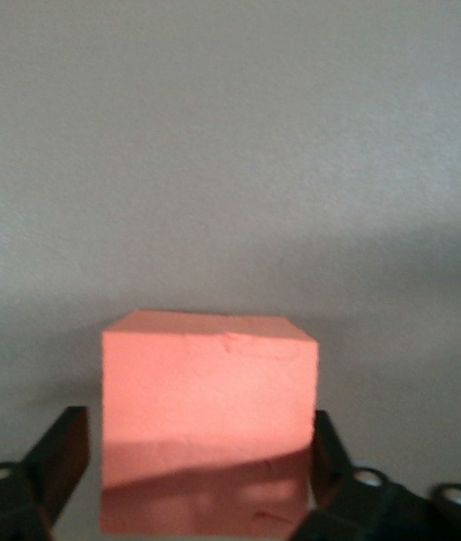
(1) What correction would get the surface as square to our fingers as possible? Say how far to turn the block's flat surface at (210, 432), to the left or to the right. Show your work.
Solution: Normal (right, down, forward): x=0.06, y=0.01, z=-1.00
Fingers: x=-0.01, y=-0.08, z=1.00
Result: Turn it 3° left.
